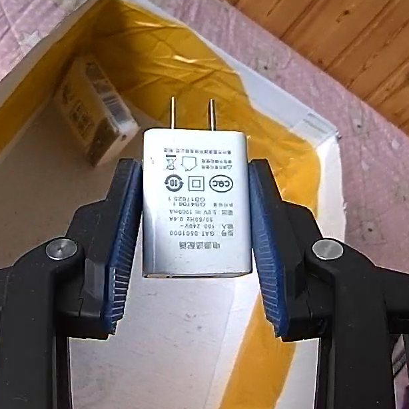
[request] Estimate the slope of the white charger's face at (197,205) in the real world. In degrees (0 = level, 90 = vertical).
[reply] 31°
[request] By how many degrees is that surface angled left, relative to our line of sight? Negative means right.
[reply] -5
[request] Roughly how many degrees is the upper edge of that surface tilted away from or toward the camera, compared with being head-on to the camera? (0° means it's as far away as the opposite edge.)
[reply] Away by 8°
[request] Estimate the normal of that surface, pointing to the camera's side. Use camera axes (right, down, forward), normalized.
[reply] (0.10, -0.14, -0.99)
